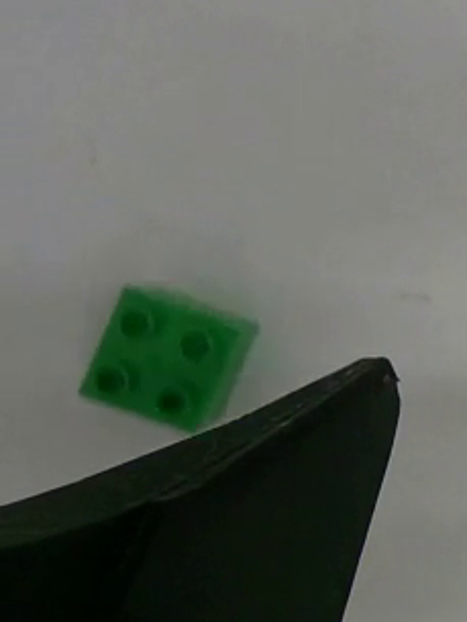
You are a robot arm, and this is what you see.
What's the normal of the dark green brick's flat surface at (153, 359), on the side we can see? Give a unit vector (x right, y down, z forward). [-0.20, 0.04, -0.98]
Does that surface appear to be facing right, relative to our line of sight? no
